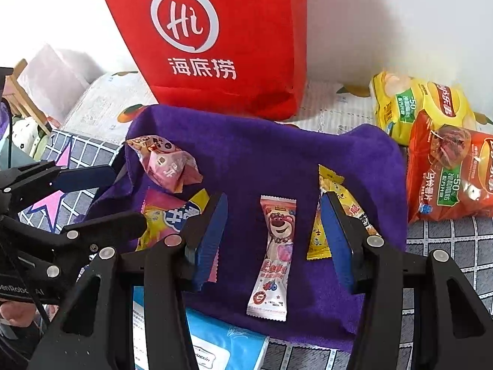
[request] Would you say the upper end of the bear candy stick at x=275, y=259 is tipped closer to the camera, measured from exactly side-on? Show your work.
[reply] Ends: upper x=285, y=197; lower x=265, y=320
Axis, lower to upper (right, down, forward): x=0.22, y=-0.87, z=0.43
Result: no
